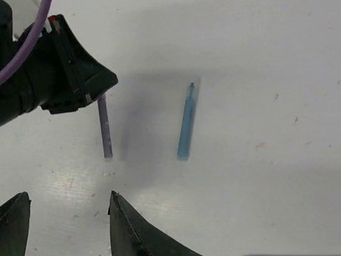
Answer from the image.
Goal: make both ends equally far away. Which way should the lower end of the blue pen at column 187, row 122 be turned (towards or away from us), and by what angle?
turn it away from us by 22 degrees

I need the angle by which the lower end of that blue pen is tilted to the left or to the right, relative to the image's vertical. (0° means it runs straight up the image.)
left by 8 degrees

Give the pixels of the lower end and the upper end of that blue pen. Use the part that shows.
column 182, row 160 and column 193, row 83

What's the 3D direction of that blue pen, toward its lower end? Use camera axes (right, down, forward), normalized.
x=-0.14, y=0.93, z=-0.34

